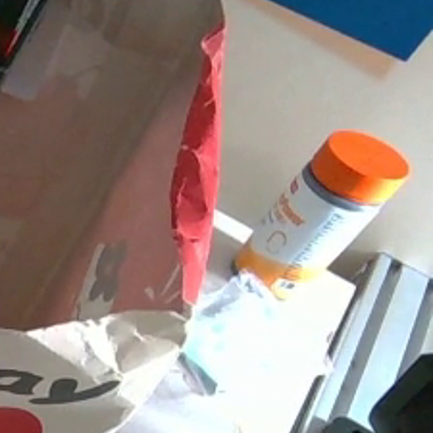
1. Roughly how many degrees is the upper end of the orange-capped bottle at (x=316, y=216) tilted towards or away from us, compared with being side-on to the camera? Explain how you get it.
Ends: upper (x=381, y=142); lower (x=257, y=283)
Axis, lower to upper (right, down, forward): [0.48, -0.73, -0.48]
Result: Towards by 26 degrees.
